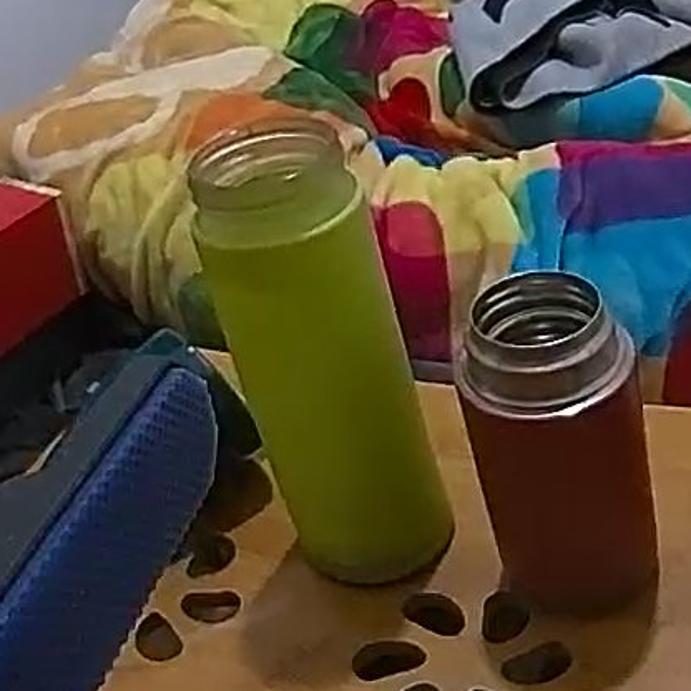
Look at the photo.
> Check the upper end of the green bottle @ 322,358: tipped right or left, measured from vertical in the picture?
Left.
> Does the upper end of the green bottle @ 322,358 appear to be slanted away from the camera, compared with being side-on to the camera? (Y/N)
N
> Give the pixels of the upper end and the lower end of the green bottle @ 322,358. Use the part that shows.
267,128 and 390,584
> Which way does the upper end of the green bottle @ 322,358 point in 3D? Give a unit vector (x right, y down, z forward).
x=-0.20, y=-0.82, z=-0.54
